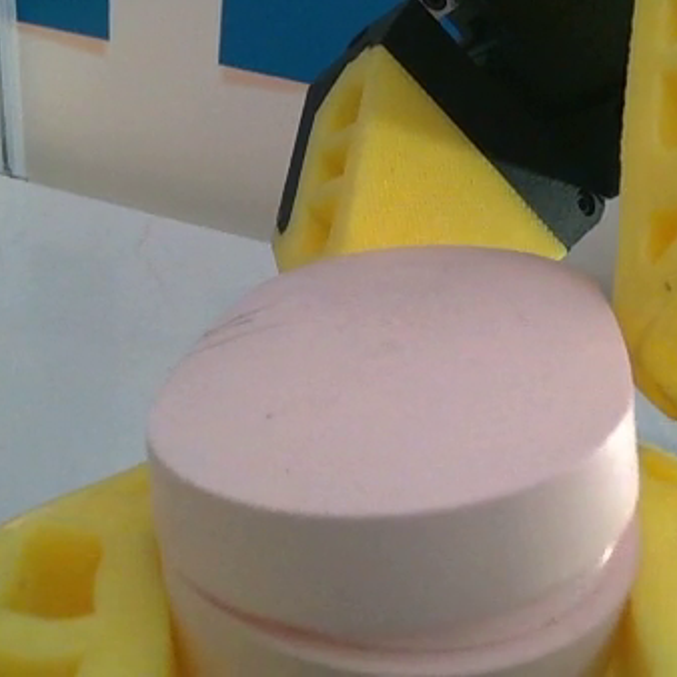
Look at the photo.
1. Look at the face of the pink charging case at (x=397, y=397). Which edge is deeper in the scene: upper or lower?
upper
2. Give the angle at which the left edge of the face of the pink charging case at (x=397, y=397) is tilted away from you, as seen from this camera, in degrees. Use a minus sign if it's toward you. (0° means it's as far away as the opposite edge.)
3
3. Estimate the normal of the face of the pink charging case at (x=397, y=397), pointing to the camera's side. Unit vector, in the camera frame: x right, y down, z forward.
x=-0.05, y=-0.89, z=-0.44
